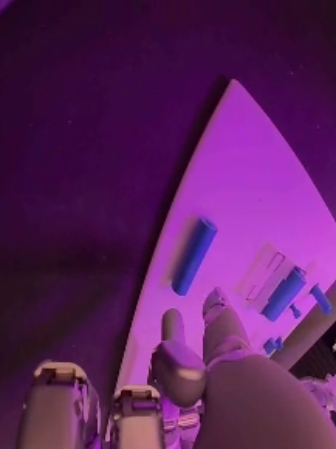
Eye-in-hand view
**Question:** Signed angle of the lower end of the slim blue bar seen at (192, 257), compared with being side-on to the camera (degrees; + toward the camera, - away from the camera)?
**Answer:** -24

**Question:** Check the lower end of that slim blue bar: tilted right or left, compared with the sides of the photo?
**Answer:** Left

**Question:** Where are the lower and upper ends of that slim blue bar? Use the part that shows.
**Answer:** (175, 293) and (209, 221)

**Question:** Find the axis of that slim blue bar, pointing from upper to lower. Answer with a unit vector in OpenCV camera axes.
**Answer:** (-0.40, 0.85, 0.35)

